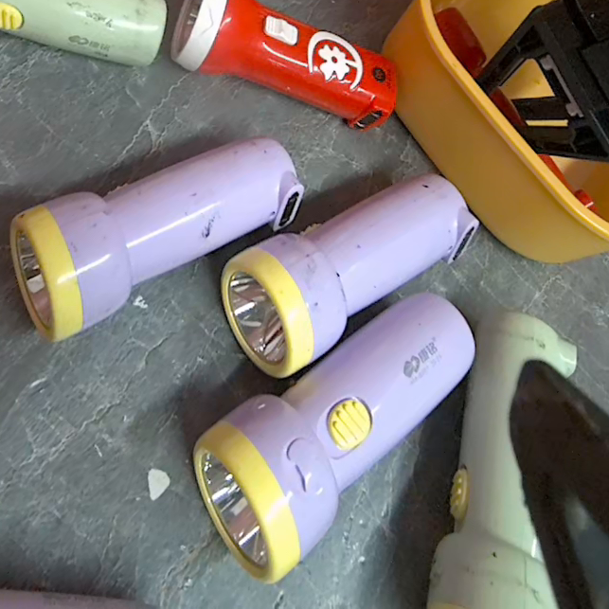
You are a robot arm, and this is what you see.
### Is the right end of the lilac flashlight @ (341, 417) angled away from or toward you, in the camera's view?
Away from me

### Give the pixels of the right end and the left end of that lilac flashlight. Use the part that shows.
(455, 308) and (219, 534)

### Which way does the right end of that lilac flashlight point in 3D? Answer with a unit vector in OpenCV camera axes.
x=0.68, y=-0.47, z=0.56

